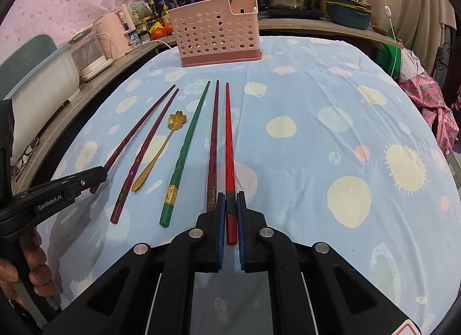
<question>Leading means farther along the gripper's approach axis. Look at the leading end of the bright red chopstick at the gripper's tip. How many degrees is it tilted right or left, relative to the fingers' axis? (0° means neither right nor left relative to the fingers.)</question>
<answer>2 degrees left</answer>
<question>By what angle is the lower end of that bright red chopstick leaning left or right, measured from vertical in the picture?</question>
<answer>2 degrees right</answer>
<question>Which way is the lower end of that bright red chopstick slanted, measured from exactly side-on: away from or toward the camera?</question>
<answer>Toward</answer>
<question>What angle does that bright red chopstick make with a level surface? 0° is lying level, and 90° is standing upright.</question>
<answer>7 degrees</answer>
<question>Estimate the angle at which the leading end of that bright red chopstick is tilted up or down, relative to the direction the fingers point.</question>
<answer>28 degrees up</answer>
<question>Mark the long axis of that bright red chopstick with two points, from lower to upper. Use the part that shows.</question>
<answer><232, 245> and <227, 82></answer>
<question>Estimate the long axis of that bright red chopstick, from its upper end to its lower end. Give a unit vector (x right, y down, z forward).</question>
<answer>x=0.03, y=0.73, z=-0.68</answer>
